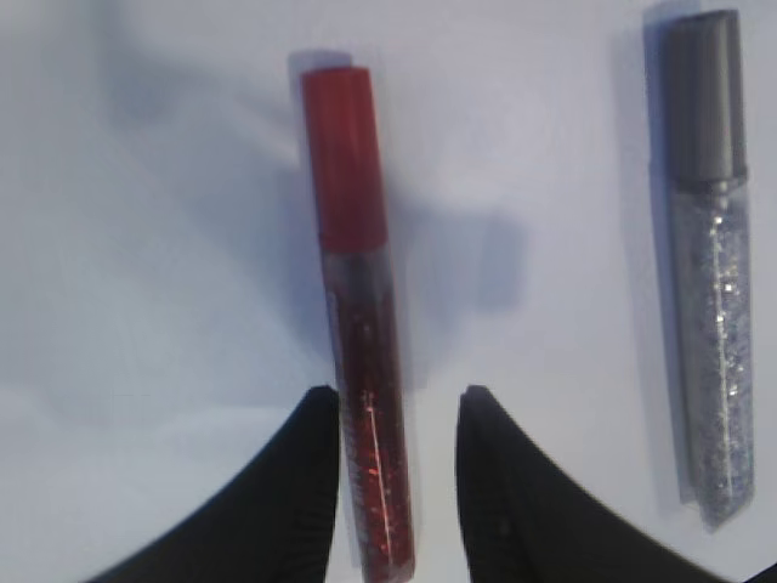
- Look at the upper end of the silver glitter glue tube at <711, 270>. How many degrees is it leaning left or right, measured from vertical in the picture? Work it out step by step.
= Ends: upper <697, 15>; lower <725, 529>
Result: 3° left
